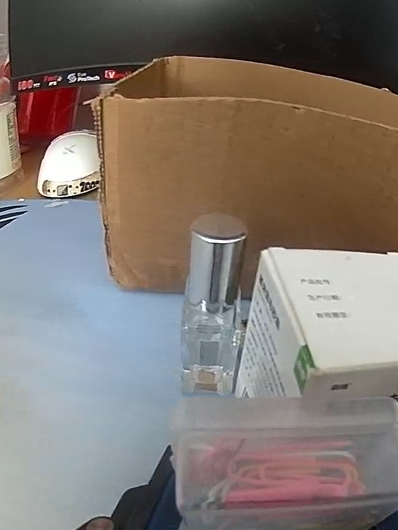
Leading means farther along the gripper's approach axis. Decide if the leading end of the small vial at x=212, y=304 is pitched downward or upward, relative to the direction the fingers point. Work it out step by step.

Ends: lower x=205, y=395; upper x=221, y=214
Axis, upper to lower (right, down, forward): x=-0.05, y=0.87, z=0.49
Fingers: x=0.19, y=-0.03, z=0.98
Result: Down.

